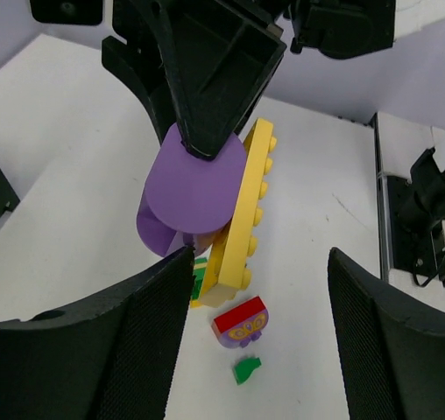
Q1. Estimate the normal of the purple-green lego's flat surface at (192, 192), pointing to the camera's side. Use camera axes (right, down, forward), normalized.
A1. [0.29, -0.43, -0.86]

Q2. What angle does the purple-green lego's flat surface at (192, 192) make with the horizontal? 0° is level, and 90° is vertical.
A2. 13°

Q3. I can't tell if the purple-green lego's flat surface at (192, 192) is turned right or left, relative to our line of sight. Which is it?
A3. right

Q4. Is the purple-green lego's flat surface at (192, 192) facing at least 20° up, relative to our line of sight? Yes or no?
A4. yes

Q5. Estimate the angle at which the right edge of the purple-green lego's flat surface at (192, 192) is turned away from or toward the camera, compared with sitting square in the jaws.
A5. away by 24°

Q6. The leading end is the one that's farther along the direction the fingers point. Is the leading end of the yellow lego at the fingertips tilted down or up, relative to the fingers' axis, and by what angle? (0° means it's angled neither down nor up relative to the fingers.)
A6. up by 8°

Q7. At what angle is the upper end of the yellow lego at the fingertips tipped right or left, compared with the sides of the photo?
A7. right by 15°

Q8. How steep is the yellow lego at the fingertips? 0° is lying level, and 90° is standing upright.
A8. 6°

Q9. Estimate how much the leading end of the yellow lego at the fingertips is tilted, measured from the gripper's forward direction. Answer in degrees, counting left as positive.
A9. -10

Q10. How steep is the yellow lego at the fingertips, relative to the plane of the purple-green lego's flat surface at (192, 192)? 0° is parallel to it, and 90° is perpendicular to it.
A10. 1°

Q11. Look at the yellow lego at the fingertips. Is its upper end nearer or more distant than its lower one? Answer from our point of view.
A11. more distant

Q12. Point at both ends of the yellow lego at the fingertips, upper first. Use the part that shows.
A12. (269, 121) and (218, 308)

